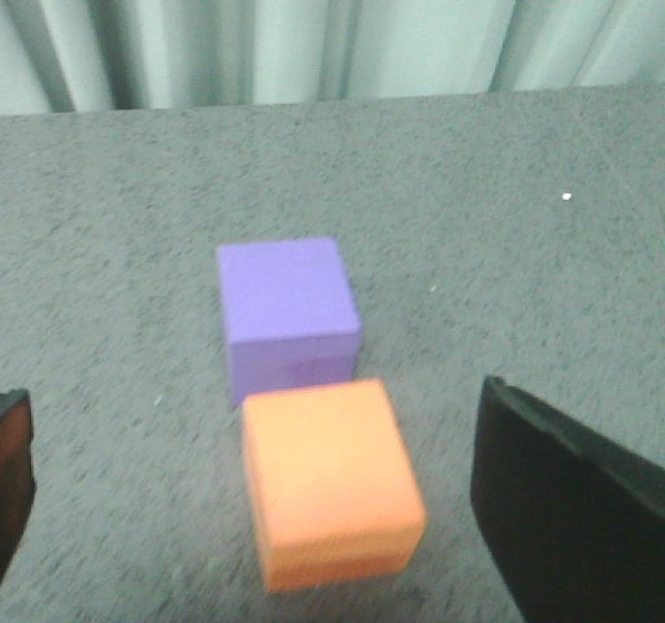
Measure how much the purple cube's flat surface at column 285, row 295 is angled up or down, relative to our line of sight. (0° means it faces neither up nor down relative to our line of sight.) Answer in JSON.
{"direction": "up", "degrees": 39}
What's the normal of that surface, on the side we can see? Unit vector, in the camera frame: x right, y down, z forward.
x=0.09, y=-0.61, z=-0.79
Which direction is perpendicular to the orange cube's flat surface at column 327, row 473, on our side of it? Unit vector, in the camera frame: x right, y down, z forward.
x=0.08, y=-0.62, z=-0.78
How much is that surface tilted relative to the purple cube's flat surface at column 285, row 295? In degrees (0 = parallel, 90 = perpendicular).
1 deg.
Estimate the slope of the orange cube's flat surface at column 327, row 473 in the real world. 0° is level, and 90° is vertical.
1 deg.
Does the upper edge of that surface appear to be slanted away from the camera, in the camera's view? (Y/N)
Y
